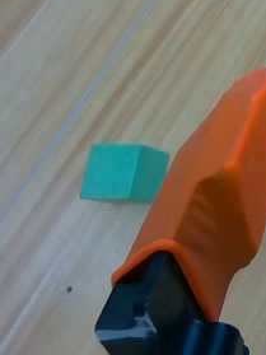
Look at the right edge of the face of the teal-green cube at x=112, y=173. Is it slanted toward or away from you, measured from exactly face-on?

Toward.

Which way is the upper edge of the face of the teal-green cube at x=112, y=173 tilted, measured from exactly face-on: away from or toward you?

Away.

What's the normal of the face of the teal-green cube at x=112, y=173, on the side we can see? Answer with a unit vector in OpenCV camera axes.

x=-0.54, y=-0.17, z=-0.82

